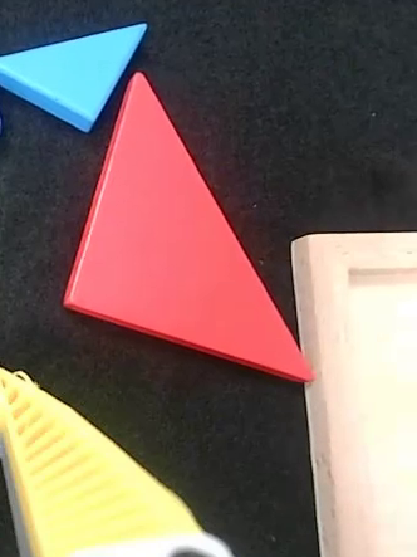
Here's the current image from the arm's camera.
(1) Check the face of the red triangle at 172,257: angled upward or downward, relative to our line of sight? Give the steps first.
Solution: Normal (right, down, forward): x=0.34, y=-0.22, z=-0.91
Result: Up
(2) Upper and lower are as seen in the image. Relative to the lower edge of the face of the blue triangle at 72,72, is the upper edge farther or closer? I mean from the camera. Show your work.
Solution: Normal (right, down, forward): x=0.33, y=-0.23, z=-0.92
Result: Farther
